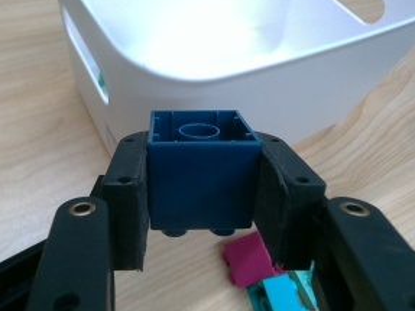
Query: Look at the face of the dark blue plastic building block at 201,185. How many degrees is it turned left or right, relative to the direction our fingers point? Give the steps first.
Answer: Normal (right, down, forward): [0.12, 0.36, -0.93]
Fingers: [-0.12, -0.34, 0.93]
Result: 0°
